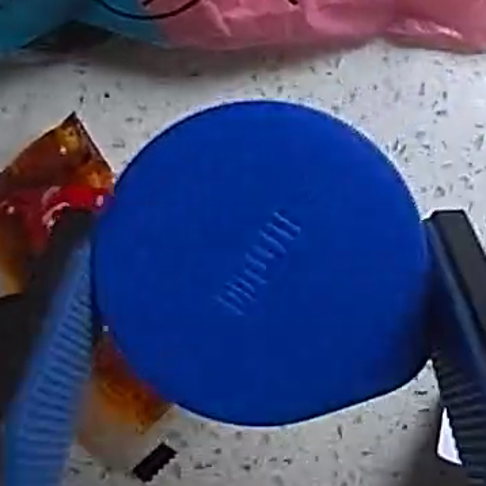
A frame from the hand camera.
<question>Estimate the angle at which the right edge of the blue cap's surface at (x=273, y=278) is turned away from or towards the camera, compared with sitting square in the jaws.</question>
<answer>towards by 2 deg</answer>
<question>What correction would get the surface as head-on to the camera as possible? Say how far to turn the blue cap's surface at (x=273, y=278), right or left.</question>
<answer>0 deg</answer>
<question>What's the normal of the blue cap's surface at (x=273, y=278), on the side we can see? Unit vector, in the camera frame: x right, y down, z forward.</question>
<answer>x=-0.04, y=-0.03, z=-1.00</answer>
